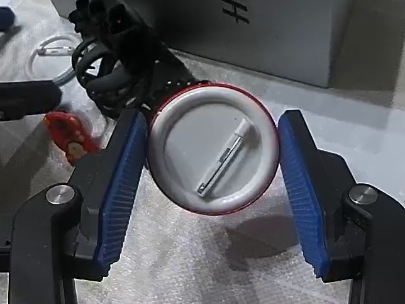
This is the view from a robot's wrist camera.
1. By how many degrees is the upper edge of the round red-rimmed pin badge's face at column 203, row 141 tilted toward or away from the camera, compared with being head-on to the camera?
0 deg
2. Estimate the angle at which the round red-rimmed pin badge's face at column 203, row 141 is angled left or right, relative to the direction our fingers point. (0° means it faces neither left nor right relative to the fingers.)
left by 6 deg
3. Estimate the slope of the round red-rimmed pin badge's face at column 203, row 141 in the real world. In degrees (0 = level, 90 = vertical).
29 deg
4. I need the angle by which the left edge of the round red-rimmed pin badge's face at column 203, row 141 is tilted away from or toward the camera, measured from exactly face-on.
away by 7 deg
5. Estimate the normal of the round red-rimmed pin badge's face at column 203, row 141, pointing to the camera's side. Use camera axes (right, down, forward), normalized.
x=-0.12, y=0.03, z=-0.99
